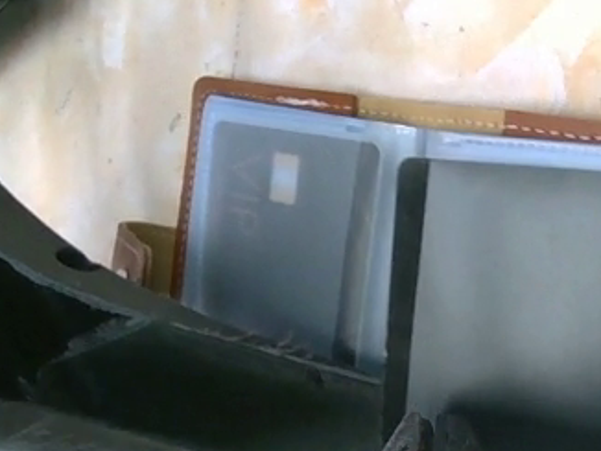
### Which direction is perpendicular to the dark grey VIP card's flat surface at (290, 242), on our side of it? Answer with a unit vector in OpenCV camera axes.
[-0.72, -0.04, -0.70]

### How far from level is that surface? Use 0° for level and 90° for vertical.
2 deg

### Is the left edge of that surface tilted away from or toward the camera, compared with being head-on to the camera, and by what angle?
Away by 47 deg

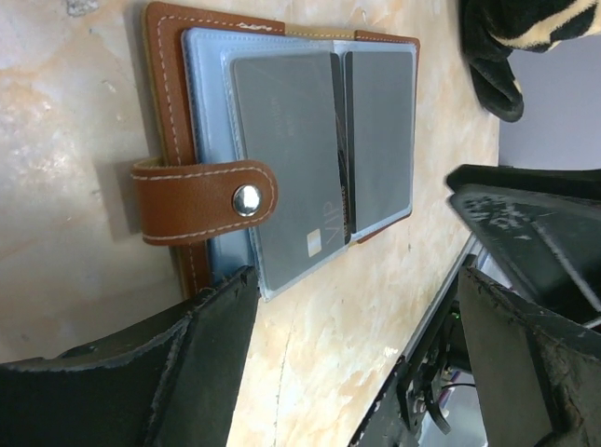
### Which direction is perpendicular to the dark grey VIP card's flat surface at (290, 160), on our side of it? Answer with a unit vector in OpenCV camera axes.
[0.77, 0.16, -0.62]

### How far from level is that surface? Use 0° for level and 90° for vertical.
1 deg

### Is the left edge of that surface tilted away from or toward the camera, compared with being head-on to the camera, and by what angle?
Toward by 49 deg

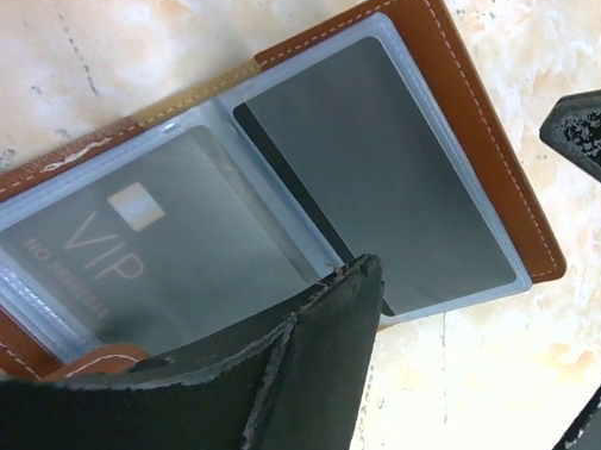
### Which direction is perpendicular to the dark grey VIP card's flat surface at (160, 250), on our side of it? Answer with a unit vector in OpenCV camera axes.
[0.35, 0.03, -0.94]

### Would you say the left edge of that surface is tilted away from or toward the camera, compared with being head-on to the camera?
Toward

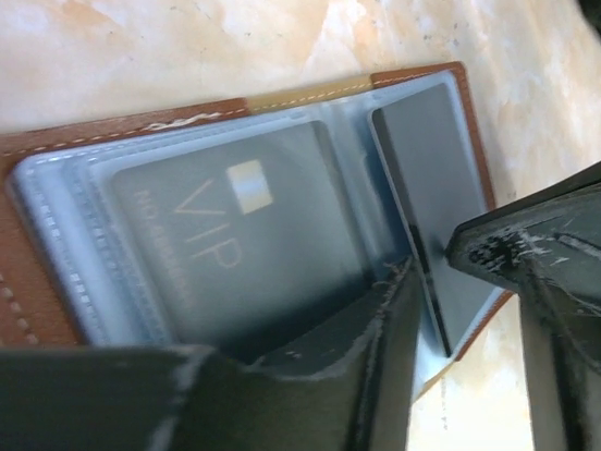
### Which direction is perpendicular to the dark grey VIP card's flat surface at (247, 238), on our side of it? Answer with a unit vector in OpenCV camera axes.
[0.55, -0.09, -0.83]

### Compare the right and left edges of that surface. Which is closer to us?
Left

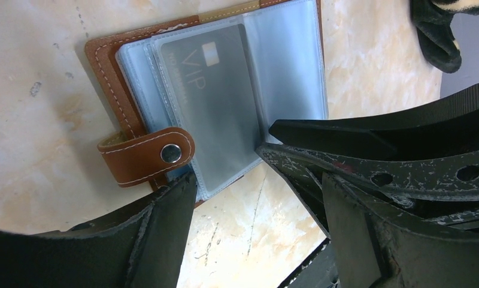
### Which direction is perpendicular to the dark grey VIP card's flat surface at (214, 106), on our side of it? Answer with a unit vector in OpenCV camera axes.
[0.64, 0.18, -0.75]

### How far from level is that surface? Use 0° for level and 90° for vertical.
3 deg

